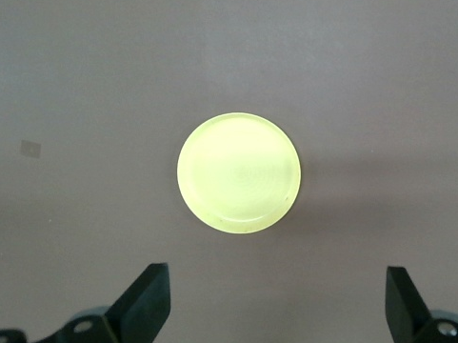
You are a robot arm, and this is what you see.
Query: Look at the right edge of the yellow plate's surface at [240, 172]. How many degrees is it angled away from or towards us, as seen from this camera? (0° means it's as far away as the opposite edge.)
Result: towards by 9°
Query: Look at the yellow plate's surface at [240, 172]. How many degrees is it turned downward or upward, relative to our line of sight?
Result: down by 12°
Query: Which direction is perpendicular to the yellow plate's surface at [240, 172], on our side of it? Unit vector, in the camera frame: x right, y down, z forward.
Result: (-0.19, 0.20, -0.96)
